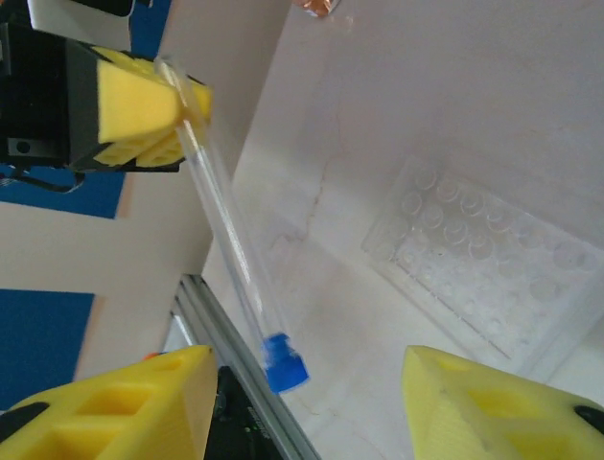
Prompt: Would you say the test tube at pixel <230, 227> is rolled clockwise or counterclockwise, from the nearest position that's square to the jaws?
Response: counterclockwise

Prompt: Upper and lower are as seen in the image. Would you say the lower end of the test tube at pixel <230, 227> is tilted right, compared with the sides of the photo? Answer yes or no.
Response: yes

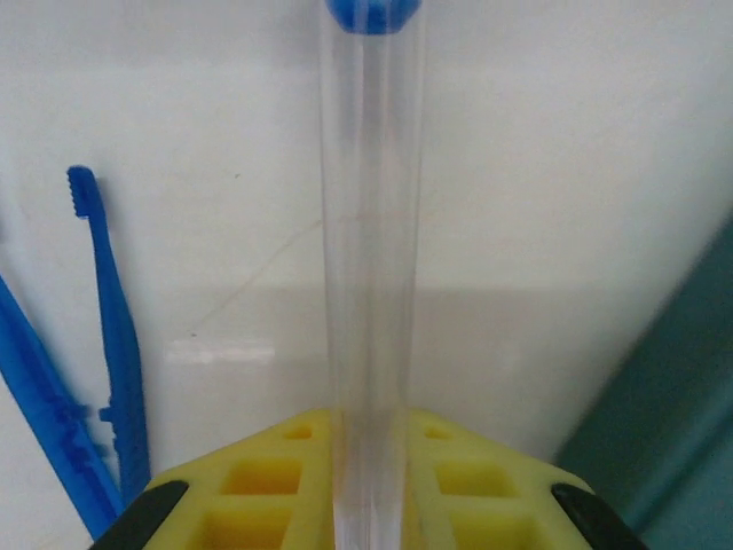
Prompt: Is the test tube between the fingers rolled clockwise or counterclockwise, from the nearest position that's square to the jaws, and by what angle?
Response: counterclockwise by 1 degree

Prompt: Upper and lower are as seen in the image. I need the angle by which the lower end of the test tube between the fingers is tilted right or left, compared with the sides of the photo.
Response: 0 degrees

